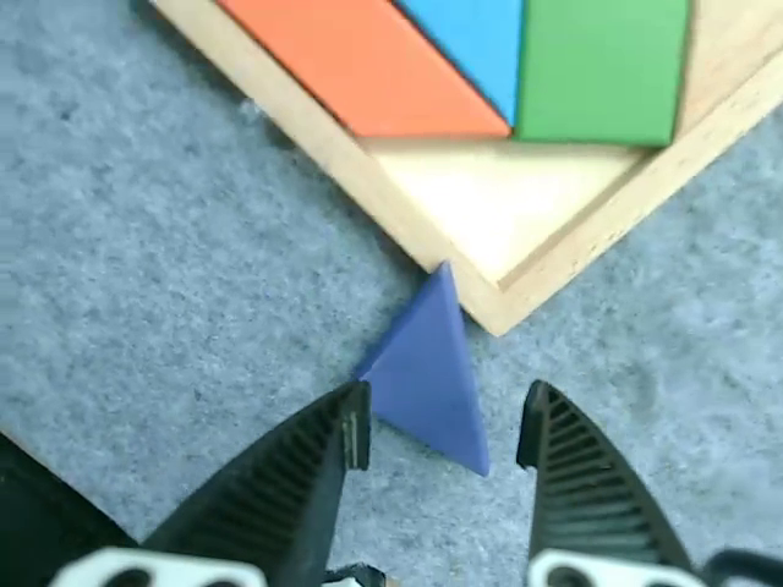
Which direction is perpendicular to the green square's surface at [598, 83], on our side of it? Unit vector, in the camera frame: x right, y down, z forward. (-0.03, 0.29, -0.96)
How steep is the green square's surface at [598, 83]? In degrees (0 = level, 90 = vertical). 1°
